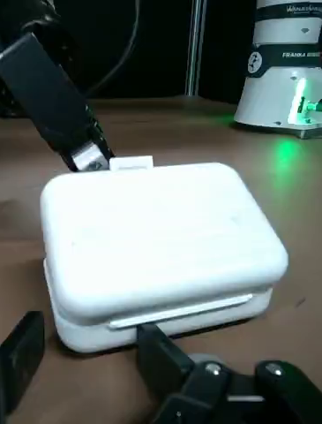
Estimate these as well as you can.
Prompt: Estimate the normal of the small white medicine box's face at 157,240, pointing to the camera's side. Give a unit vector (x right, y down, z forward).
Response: [0.22, -0.60, -0.77]

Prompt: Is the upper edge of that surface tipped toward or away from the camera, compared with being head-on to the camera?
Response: Away from the camera.

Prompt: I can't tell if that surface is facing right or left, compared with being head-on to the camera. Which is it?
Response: Right.

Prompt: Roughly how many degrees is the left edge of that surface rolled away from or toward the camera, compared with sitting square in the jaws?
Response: 7 degrees toward the camera.

